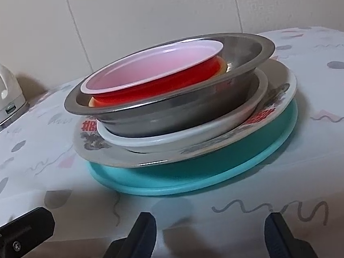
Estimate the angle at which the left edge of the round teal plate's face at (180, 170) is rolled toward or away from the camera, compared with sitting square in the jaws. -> 11° away
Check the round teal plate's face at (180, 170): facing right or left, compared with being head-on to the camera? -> Left
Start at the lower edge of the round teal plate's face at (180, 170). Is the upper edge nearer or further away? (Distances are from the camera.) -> Further away
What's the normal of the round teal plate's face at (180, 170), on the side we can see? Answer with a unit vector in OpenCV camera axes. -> [-0.30, -0.73, -0.62]
